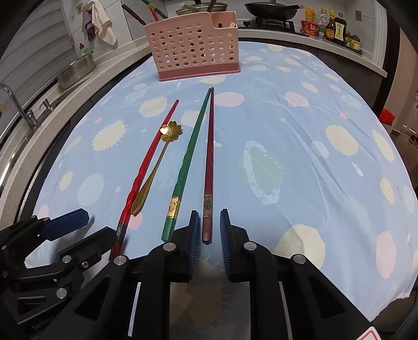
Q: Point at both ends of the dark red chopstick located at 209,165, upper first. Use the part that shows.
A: 212,87 and 206,244
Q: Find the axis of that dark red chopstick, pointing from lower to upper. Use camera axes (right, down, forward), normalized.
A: [0.04, -0.81, 0.59]
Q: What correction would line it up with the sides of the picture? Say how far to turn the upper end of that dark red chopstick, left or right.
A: Turn it left by 2 degrees
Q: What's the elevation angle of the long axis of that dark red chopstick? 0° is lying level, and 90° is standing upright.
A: 1 degree
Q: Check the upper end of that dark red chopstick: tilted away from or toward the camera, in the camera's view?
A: Away from the camera
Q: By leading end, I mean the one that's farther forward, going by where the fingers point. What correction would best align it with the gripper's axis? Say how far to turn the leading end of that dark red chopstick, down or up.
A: Turn it down by 41 degrees
